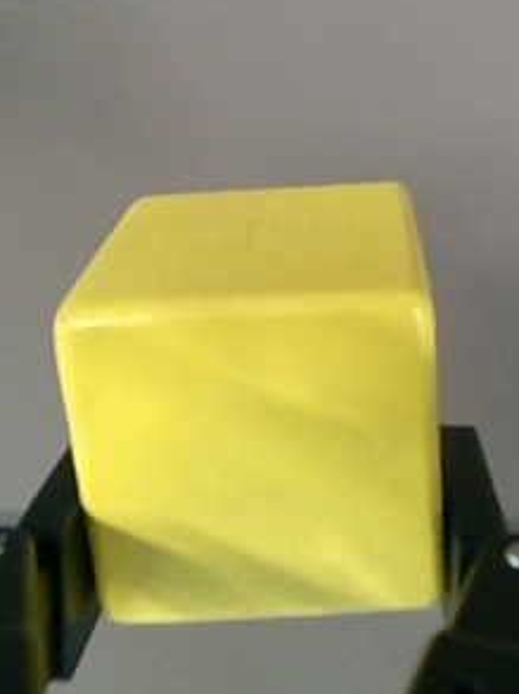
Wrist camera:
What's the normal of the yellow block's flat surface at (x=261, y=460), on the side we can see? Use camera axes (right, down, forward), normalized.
(-0.08, 0.42, -0.90)
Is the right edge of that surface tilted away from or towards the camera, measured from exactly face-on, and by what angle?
5° towards
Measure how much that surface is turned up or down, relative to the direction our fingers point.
6° down
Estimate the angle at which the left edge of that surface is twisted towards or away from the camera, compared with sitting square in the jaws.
0°
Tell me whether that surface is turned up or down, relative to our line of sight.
Down
